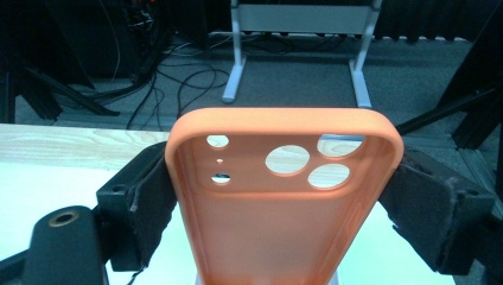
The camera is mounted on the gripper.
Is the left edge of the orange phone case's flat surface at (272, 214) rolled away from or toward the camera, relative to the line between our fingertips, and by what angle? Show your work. Normal (right, down, forward): (0.00, 0.60, -0.80)
Line between the fingertips: (1.00, 0.01, 0.01)
Result: 0 deg
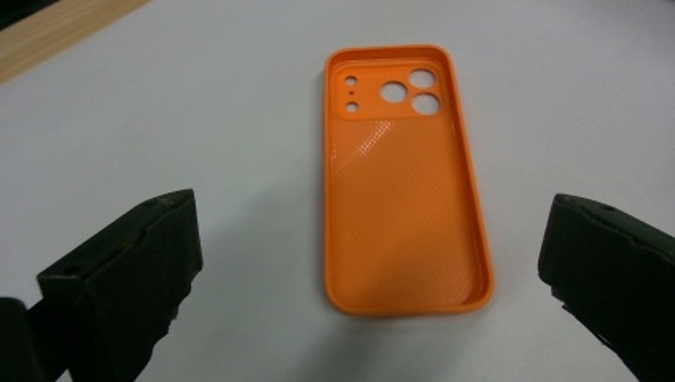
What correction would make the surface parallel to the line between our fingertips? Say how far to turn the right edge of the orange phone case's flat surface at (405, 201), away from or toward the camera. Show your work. Normal (right, down, forward): (-0.05, -0.42, -0.91)
Line between the fingertips: (1.00, 0.00, 0.00)
Result: turn it away from the camera by 3 deg
